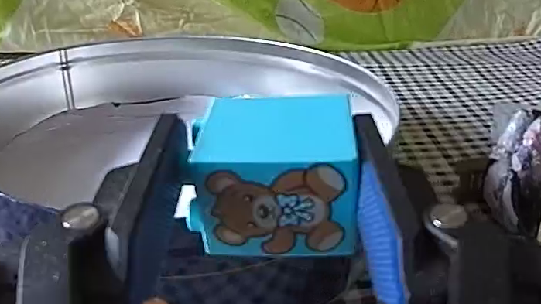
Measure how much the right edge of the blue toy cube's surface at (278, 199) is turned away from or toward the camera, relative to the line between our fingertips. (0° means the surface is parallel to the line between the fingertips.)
7 deg toward.
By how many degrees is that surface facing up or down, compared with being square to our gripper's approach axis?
3 deg down.
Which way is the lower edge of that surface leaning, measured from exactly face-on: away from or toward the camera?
Away.
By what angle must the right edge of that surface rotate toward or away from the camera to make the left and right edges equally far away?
Turn it 7 deg away from the camera.
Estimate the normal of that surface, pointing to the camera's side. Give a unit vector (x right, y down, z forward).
x=-0.10, y=0.58, z=-0.81
